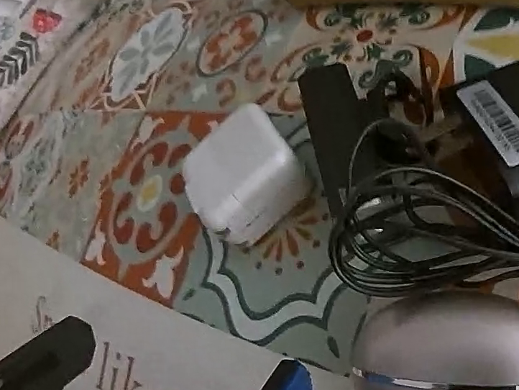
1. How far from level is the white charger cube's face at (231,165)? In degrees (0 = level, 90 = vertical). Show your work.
Normal (right, down, forward): [-0.51, -0.42, -0.75]
Up: [-0.52, -0.41, -0.75]
Result: 1 degree.
